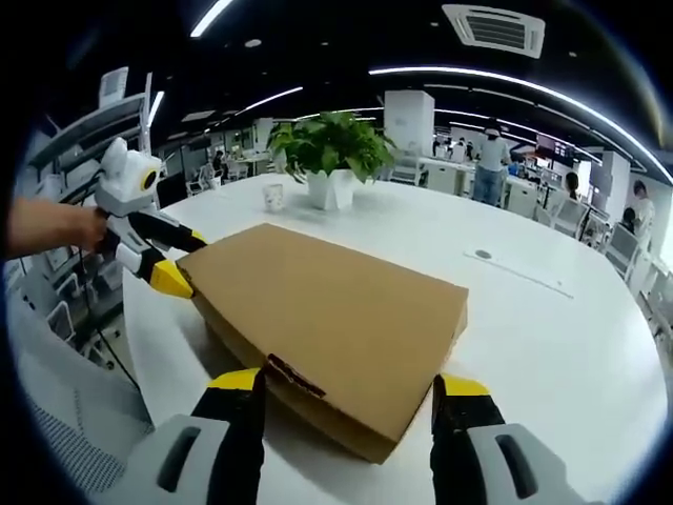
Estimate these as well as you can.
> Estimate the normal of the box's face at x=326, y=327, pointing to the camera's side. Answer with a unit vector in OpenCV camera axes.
(-0.02, -0.89, -0.46)
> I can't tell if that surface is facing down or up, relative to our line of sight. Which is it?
up
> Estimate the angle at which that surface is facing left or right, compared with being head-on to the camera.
left by 5 degrees
